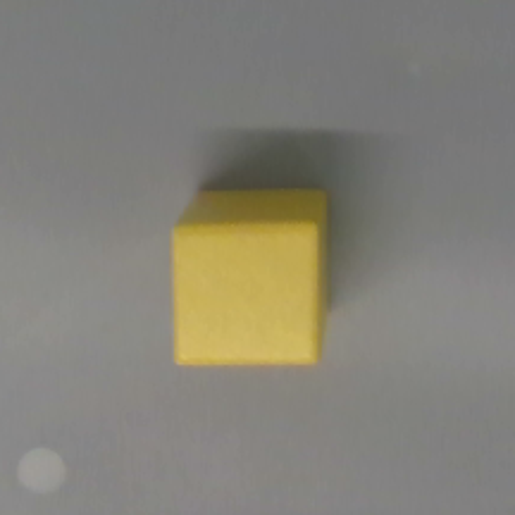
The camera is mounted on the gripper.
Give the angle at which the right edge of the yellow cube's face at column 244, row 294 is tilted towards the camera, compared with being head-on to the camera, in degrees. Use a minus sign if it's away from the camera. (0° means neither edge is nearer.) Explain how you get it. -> Normal (right, down, forward): x=-0.09, y=0.25, z=-0.96
Result: 6
